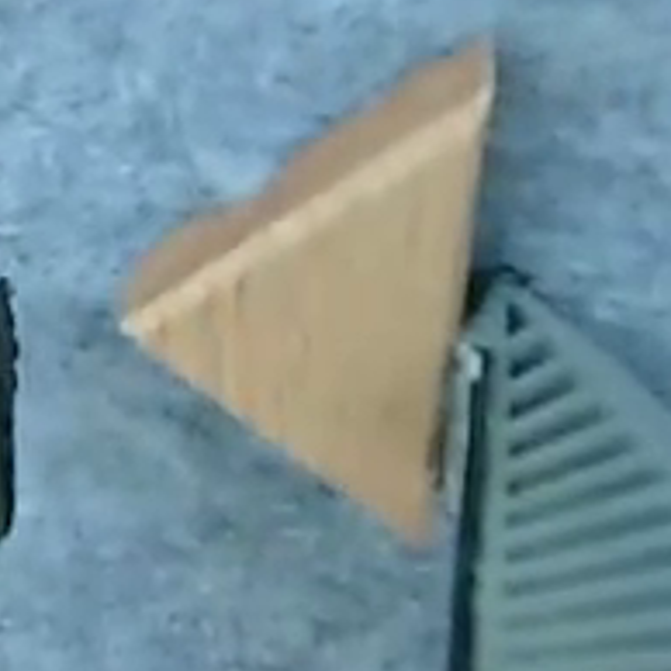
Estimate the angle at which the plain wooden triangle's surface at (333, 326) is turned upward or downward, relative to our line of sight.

downward by 42°

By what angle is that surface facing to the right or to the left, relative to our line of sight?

0°

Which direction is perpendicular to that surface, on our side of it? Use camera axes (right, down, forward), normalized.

x=0.00, y=0.67, z=-0.74

